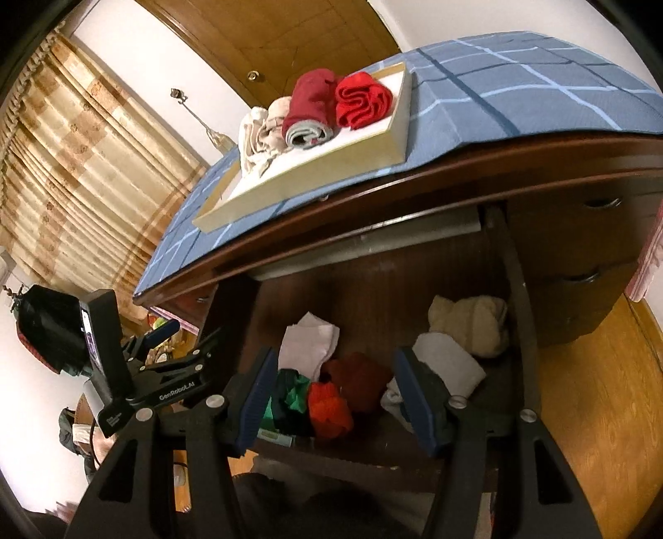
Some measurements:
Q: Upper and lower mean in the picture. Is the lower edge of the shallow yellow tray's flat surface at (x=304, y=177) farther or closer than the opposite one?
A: Farther.
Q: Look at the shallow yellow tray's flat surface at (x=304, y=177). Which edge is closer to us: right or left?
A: The right edge.
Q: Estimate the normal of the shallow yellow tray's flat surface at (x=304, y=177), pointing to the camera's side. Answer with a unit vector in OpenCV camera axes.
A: [-0.25, 0.85, -0.47]
